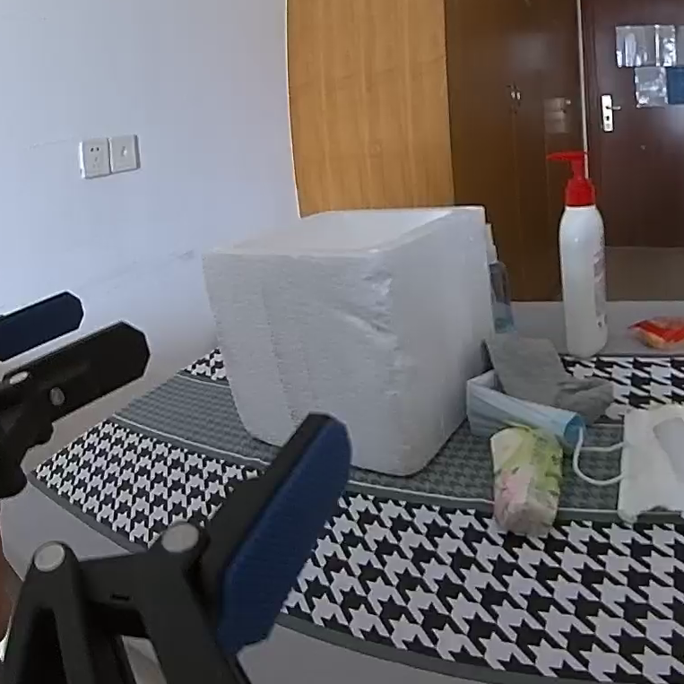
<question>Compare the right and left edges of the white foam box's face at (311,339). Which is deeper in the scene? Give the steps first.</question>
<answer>Normal (right, down, forward): [-0.57, 0.38, -0.73]
Result: The left edge.</answer>
